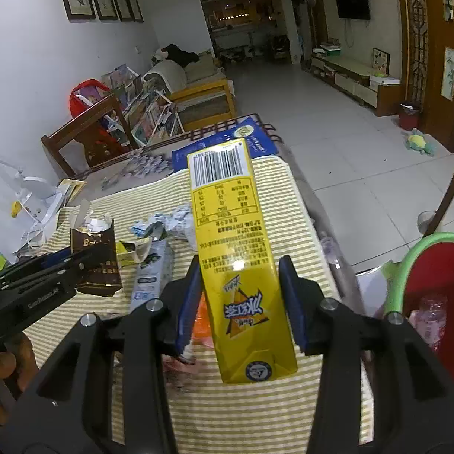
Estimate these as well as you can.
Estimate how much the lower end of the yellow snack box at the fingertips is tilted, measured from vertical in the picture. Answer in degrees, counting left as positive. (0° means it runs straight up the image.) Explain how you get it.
Ends: lower (265, 381); upper (214, 144)
Result: -12
